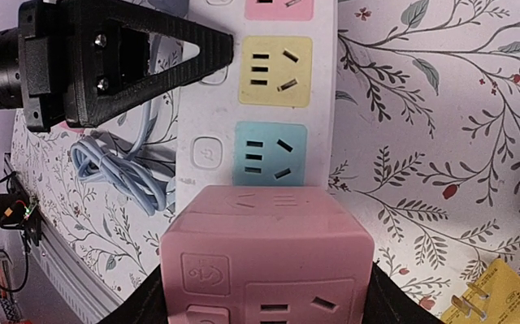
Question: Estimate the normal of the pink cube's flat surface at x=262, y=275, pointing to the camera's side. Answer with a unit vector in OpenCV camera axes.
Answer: (-0.02, 0.12, -0.99)

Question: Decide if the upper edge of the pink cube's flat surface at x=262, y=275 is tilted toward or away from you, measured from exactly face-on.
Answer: Toward me

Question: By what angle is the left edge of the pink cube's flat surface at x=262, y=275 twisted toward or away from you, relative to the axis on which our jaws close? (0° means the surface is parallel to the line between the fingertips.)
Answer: 0°

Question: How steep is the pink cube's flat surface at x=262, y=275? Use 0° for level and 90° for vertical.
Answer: 24°

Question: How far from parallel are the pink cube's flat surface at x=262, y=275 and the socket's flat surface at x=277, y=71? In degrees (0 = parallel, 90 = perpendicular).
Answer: 10°

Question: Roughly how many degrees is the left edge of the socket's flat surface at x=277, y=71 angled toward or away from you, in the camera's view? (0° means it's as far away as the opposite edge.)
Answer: Away from me by 7°

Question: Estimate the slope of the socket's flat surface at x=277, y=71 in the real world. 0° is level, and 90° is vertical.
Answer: 17°

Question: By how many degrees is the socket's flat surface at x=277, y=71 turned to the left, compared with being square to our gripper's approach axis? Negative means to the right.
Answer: 10

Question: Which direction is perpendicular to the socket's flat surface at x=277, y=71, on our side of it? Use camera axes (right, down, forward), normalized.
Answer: (-0.18, 0.17, -0.97)

